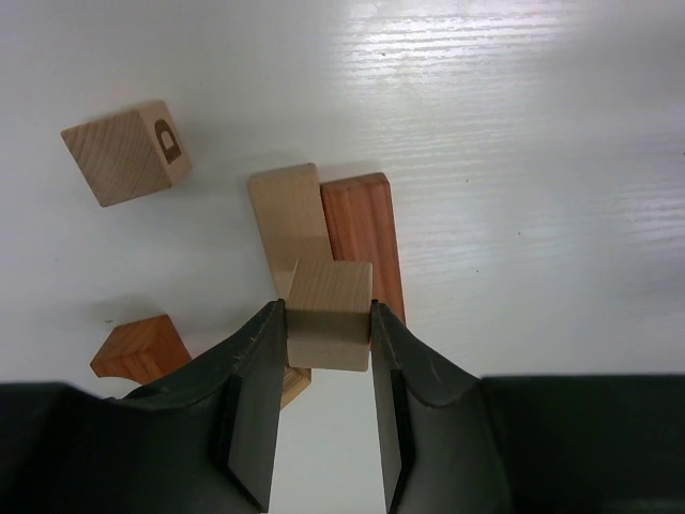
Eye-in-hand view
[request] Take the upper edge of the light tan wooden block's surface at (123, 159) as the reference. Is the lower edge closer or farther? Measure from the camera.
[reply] farther
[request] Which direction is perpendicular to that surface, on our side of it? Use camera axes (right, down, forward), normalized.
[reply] x=0.07, y=0.44, z=-0.90
